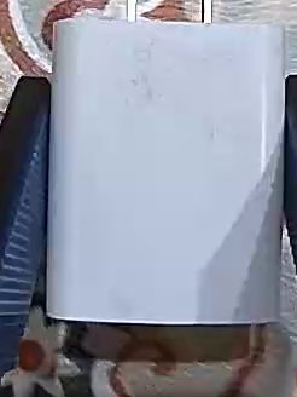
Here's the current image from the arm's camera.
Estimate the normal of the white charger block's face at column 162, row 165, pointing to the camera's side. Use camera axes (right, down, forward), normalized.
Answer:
x=0.01, y=-0.01, z=-1.00
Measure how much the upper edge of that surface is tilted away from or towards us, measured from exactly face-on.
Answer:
Away from us by 3°.
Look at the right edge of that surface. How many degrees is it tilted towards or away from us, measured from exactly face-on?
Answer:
Away from us by 2°.
